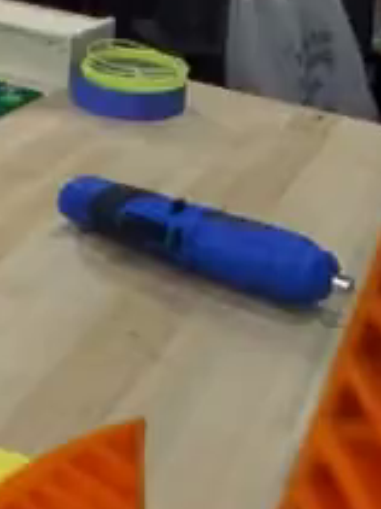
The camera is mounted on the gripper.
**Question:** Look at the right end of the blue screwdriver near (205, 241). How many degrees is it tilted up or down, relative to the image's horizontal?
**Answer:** 20° down

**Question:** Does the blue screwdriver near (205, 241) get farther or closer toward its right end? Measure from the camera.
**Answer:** Closer

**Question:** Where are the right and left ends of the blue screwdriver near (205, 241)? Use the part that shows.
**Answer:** (350, 293) and (61, 189)

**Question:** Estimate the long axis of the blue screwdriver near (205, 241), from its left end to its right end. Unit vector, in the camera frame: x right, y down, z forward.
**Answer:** [0.86, 0.32, -0.40]

